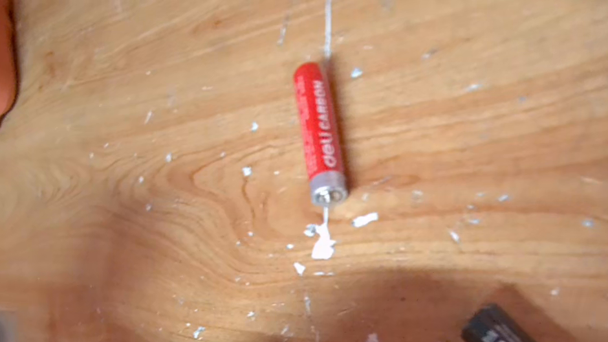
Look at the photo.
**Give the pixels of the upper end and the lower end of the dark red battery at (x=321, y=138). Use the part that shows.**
(x=308, y=62) and (x=332, y=206)

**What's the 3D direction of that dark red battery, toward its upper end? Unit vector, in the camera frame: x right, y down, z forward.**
(-0.14, -0.85, 0.51)

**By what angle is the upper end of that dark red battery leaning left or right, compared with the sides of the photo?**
left by 9 degrees

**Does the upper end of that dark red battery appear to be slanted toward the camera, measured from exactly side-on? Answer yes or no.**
no

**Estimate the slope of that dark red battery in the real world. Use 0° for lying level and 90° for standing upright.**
1 degree

